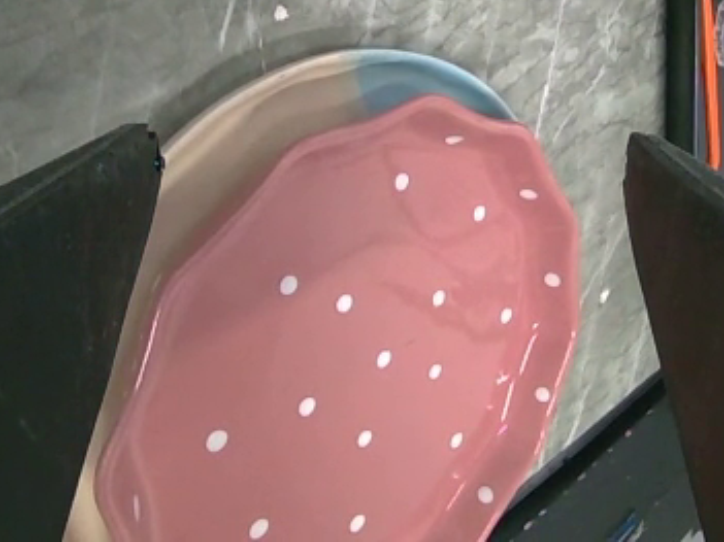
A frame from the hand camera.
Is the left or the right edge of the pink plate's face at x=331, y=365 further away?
the right edge
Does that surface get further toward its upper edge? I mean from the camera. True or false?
false
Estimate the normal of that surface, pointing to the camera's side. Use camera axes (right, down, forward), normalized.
[0.61, 0.35, -0.72]
